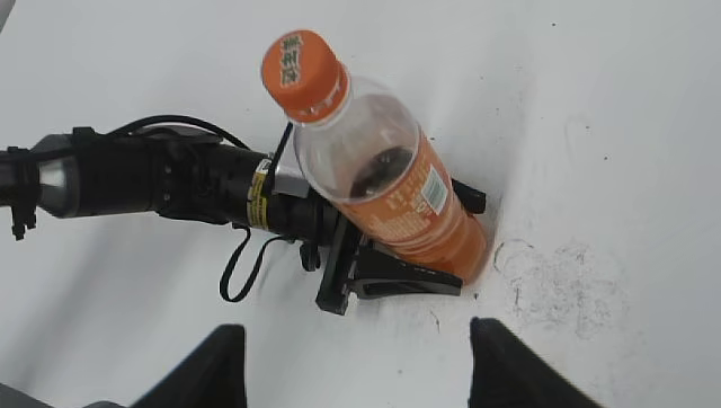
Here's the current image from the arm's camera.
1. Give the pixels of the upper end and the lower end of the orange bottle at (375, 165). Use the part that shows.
(273, 44) and (471, 278)
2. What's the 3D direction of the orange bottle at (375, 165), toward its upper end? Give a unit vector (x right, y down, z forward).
[-0.46, -0.46, -0.76]
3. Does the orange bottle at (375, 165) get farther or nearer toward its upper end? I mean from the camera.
nearer
